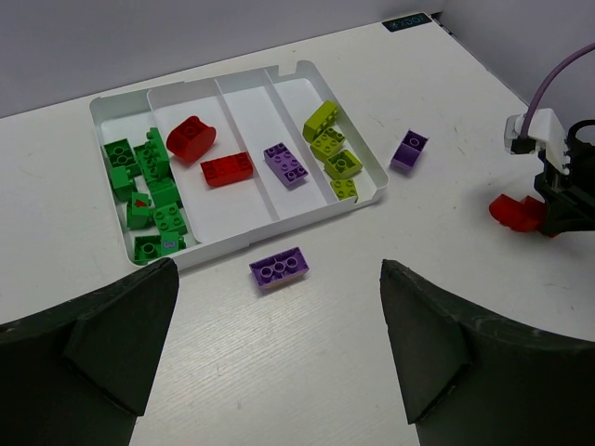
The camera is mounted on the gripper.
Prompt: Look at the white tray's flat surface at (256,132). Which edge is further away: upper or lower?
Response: upper

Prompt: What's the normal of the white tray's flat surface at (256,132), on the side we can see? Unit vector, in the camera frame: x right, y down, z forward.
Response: (0.12, -0.48, -0.87)

